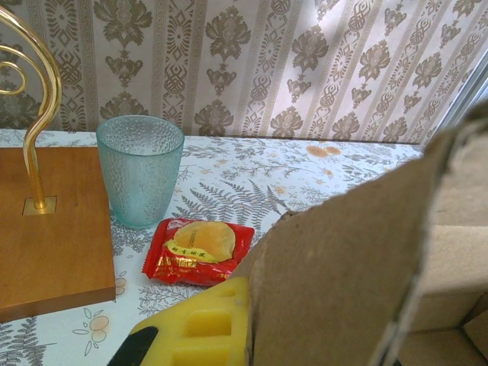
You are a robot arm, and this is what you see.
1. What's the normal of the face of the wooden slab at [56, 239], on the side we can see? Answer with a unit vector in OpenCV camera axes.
(0.21, -0.79, -0.57)
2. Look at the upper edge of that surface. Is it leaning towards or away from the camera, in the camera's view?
Away.
